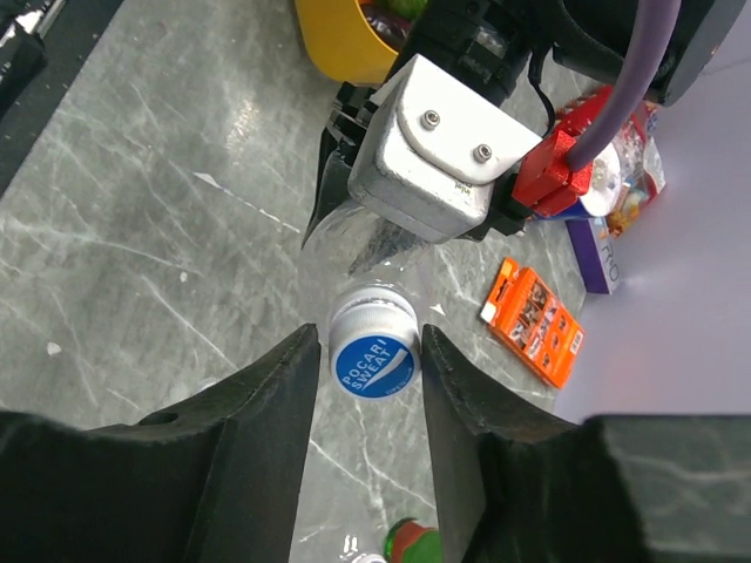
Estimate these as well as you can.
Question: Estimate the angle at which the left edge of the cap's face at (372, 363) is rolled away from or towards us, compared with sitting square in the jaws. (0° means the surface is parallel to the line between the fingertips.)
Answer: Towards by 4°.

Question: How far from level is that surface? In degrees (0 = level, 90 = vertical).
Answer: 38°.

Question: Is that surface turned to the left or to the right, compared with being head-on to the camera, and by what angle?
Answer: Right by 3°.

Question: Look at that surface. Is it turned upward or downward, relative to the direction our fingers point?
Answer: Up.

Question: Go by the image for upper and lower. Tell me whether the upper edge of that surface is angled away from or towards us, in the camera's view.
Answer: Towards.

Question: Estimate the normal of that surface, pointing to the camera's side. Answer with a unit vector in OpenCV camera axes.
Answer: x=0.04, y=0.44, z=-0.89

